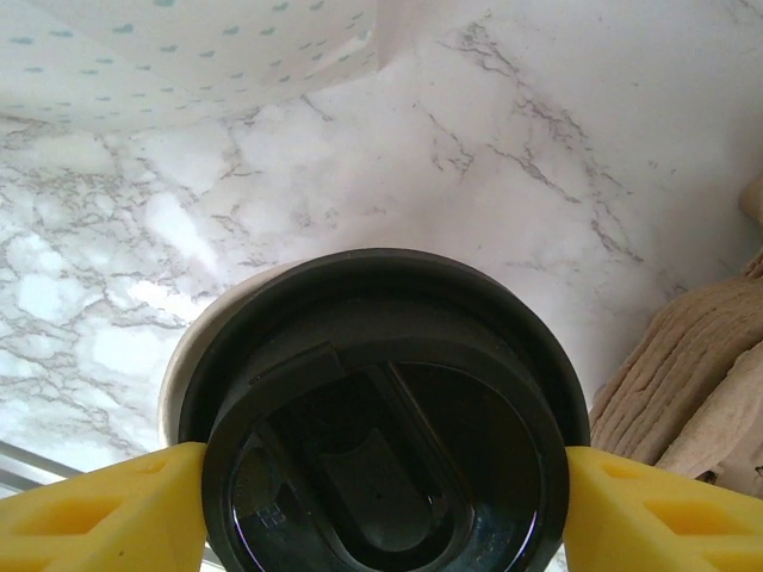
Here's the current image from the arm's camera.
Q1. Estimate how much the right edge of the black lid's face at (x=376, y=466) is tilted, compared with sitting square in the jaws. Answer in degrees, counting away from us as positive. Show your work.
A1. Normal (right, down, forward): x=0.07, y=0.19, z=-0.98
Line between the fingertips: x=1.00, y=0.00, z=-0.01
Result: 4

